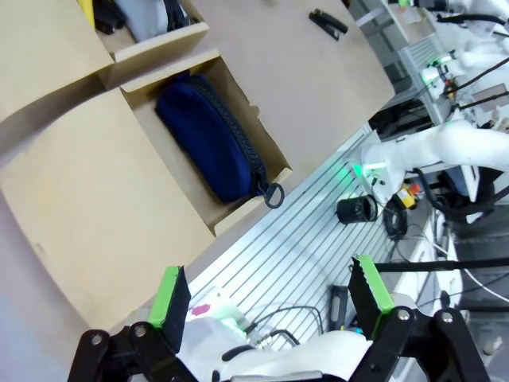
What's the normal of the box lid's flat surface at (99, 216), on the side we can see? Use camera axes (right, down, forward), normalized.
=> [0.52, -0.15, -0.84]
